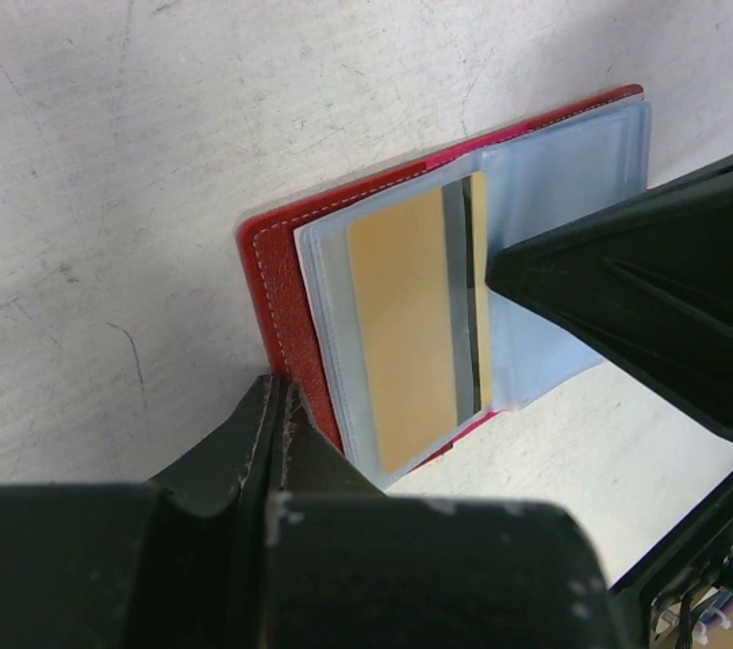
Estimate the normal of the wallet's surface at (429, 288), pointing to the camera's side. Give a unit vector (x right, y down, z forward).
(0.54, 0.28, -0.79)

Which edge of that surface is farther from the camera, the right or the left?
Right.

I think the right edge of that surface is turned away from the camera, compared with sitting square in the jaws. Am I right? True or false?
True.

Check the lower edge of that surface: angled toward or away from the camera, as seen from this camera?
Away.

